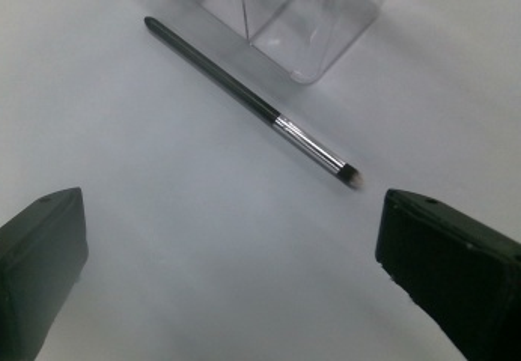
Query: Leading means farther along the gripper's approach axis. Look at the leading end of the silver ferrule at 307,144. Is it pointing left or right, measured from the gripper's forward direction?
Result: left
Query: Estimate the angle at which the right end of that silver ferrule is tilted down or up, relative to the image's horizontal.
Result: 37 degrees down
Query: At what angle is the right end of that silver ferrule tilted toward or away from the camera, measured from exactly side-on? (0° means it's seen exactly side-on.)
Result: 6 degrees toward
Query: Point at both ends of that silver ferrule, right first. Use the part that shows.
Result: 340,169 and 275,120
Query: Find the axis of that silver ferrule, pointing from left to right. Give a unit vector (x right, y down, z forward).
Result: x=0.76, y=0.64, z=-0.14
